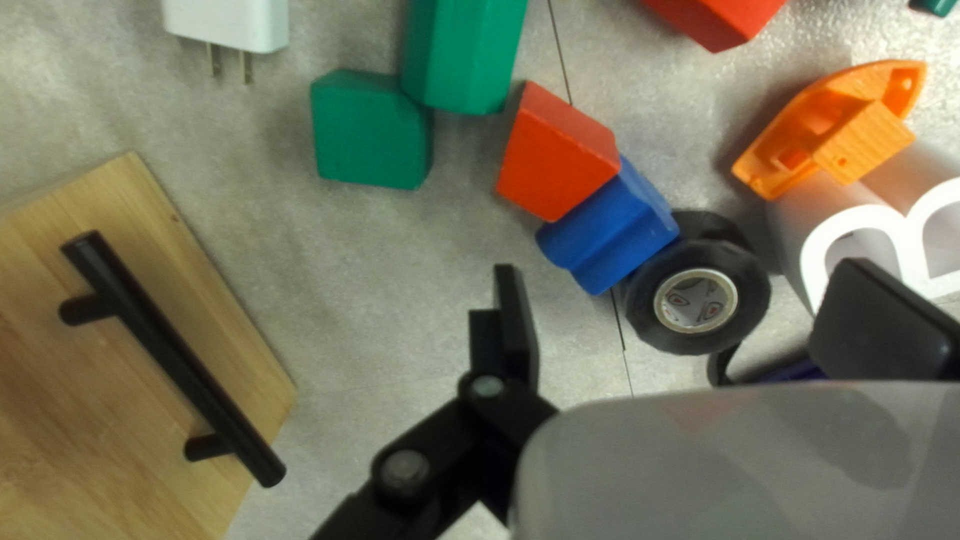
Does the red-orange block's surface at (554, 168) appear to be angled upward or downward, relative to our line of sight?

downward

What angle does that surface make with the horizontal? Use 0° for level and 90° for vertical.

3 degrees

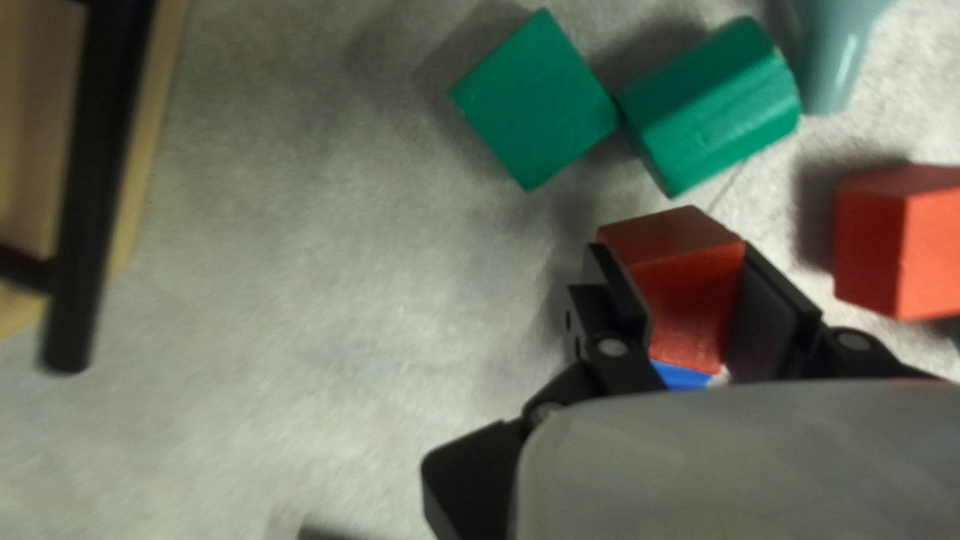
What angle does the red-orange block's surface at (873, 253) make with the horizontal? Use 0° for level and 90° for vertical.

67 degrees

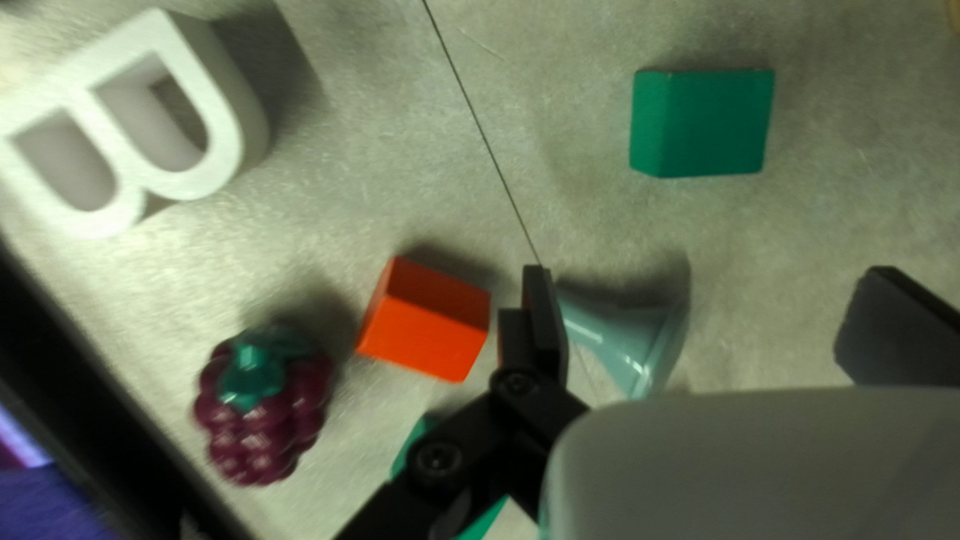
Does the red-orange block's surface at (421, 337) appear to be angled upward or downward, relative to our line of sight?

downward

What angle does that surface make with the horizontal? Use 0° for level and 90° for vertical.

4 degrees

